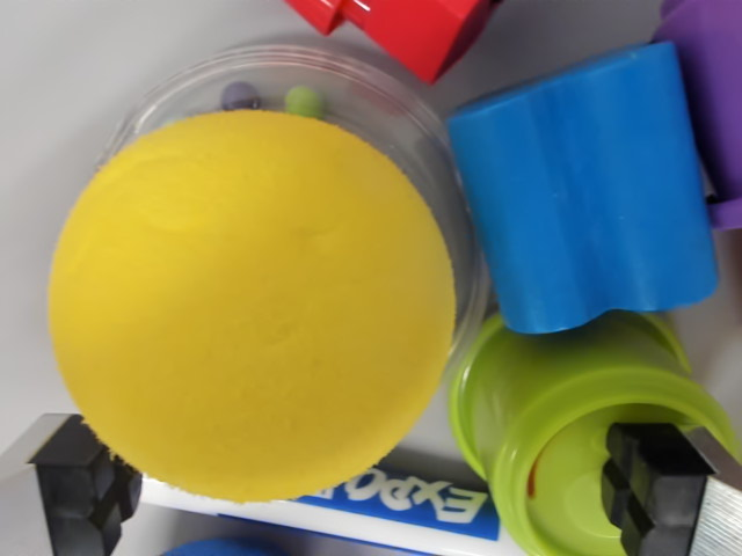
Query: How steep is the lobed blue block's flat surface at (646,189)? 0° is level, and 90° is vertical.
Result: 6°.
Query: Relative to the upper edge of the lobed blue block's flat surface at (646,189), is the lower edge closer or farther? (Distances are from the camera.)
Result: Farther.
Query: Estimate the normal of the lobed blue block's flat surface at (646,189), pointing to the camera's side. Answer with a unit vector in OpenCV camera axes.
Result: (-0.13, 0.29, -0.95)
